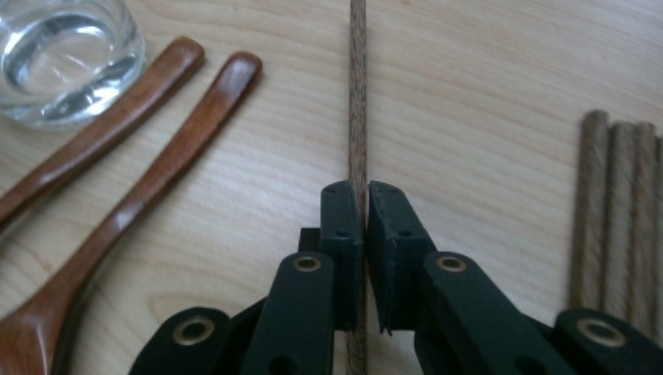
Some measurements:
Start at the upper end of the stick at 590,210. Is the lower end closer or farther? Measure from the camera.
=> closer
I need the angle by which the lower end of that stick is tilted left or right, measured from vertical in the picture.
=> left by 4 deg
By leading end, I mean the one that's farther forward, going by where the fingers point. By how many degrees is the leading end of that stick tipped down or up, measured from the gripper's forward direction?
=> up by 51 deg
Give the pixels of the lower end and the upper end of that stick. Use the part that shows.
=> 584,309 and 597,112
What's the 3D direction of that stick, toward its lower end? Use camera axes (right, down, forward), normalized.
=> [-0.32, 0.89, -0.34]
